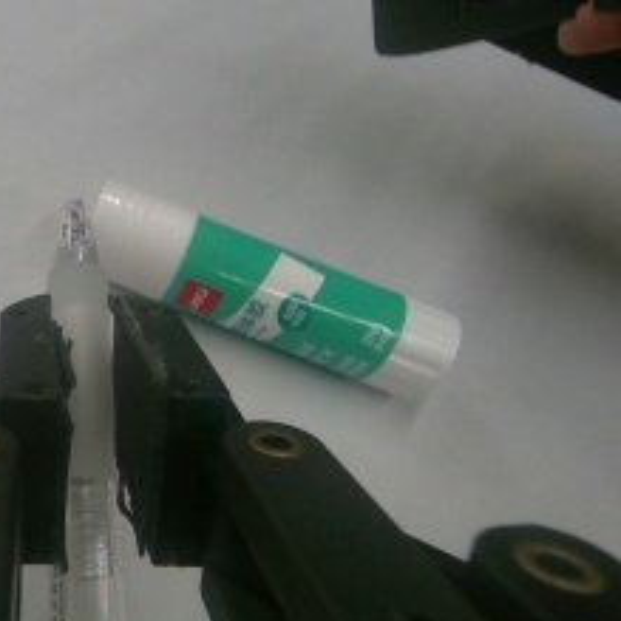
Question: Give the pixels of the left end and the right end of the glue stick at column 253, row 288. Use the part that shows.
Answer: column 91, row 215 and column 444, row 373

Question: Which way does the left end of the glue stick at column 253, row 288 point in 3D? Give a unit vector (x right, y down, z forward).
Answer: (-0.85, -0.42, -0.32)

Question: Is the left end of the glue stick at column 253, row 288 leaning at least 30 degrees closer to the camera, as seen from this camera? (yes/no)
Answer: No.

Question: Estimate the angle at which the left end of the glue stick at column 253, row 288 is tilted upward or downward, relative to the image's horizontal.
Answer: 24 degrees up.

